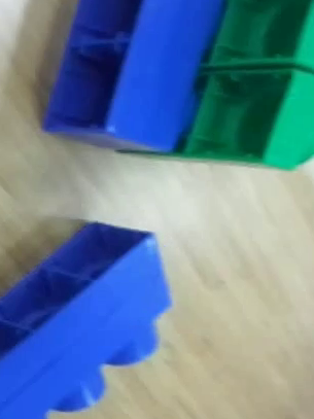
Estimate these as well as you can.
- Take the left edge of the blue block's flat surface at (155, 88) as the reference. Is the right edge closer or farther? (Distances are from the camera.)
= farther
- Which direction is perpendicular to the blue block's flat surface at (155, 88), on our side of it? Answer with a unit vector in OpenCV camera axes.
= (0.77, 0.17, -0.61)
